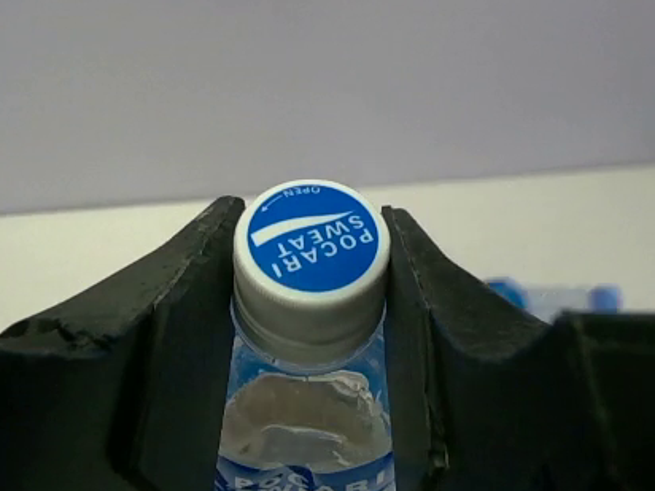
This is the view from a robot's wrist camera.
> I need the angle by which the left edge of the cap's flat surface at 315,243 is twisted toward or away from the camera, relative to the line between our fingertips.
toward the camera by 6°
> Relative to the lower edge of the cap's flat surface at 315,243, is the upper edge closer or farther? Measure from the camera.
farther
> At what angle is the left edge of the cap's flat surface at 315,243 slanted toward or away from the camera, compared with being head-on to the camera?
toward the camera by 6°
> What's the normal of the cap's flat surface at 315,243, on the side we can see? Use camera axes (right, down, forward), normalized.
x=0.10, y=-0.58, z=-0.81
